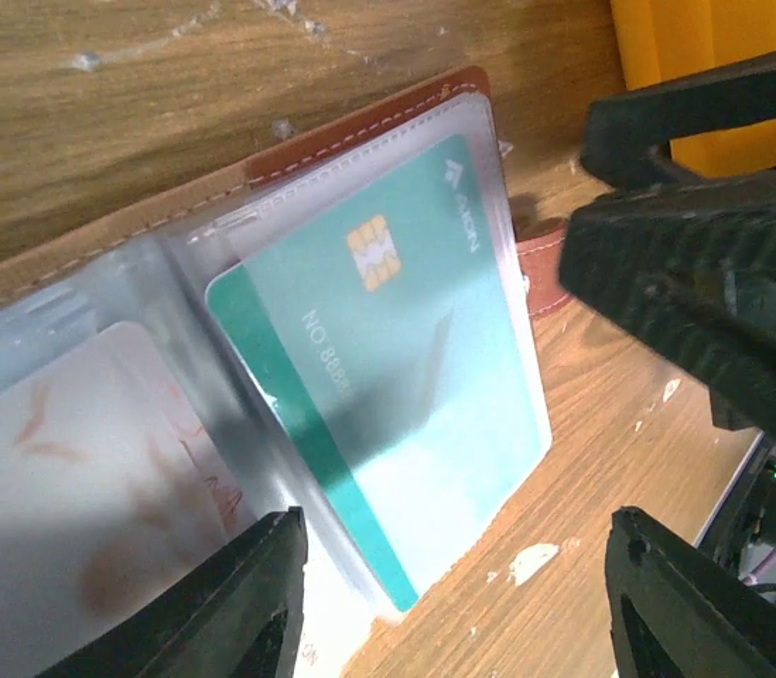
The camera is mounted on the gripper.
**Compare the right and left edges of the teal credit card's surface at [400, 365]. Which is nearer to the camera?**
Left

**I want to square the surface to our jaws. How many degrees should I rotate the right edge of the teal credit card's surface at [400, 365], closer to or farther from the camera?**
Turn it 47 degrees closer to the camera

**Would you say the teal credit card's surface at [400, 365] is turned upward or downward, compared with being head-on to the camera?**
Down

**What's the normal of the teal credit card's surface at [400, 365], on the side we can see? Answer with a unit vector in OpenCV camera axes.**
(0.65, 0.22, -0.73)

